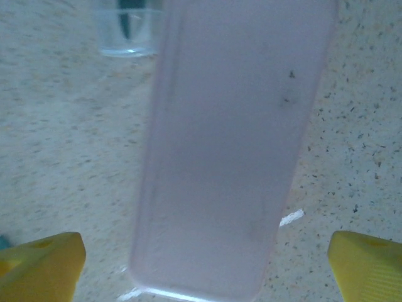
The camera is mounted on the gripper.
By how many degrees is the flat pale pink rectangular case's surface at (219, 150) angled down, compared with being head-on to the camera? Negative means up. 8
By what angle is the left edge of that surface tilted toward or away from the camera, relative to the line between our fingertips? Away from the camera by 4°
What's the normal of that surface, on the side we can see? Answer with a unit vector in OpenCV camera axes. (-0.08, 0.14, -0.99)
